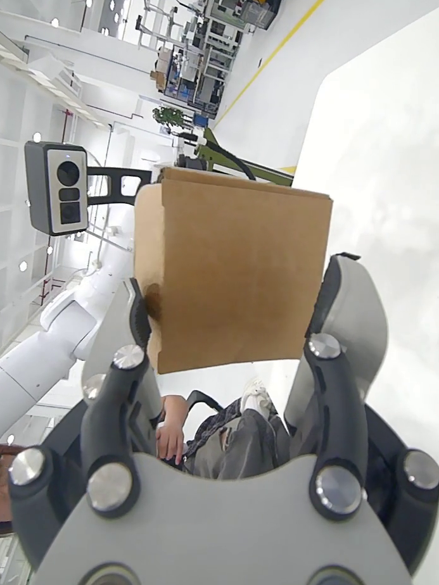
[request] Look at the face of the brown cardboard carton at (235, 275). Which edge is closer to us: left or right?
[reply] Left
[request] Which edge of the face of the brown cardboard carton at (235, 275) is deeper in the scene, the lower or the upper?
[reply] Lower
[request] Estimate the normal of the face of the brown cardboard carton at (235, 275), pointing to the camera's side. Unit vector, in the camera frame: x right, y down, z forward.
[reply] [0.27, 0.31, -0.91]
